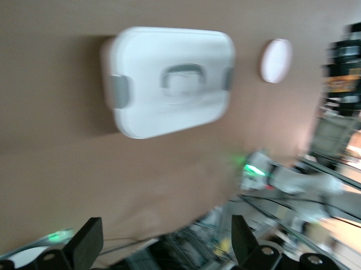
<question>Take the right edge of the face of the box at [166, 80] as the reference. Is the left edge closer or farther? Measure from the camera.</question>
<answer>closer</answer>
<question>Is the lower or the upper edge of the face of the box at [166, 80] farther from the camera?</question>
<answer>lower</answer>
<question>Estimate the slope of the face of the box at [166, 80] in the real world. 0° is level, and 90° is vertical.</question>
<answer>1 deg</answer>
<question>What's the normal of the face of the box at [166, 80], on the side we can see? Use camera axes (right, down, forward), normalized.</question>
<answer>[0.58, 0.38, -0.72]</answer>
